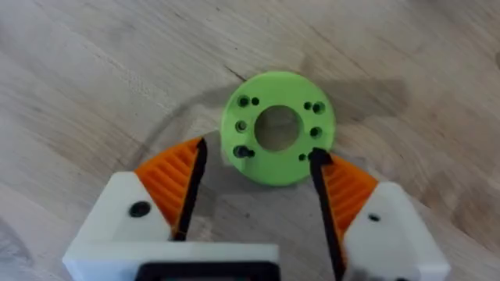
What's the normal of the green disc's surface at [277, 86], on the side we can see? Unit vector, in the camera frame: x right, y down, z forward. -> [0.01, 0.10, -0.99]
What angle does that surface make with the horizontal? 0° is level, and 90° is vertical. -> 1 degree
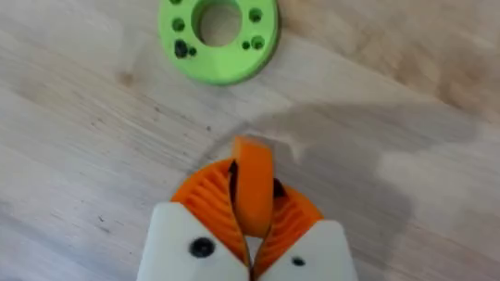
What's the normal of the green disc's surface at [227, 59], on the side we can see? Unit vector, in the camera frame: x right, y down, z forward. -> [-0.10, 0.06, -0.99]
